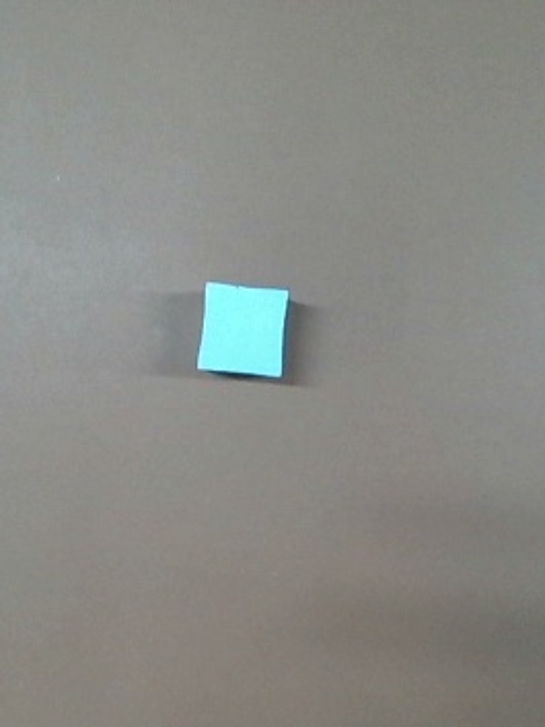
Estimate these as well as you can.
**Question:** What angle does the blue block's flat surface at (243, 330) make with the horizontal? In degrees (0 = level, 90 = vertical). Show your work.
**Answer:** Normal (right, down, forward): [0.05, -0.05, -1.00]
Up: [0.02, -0.02, -1.00]
Result: 2°

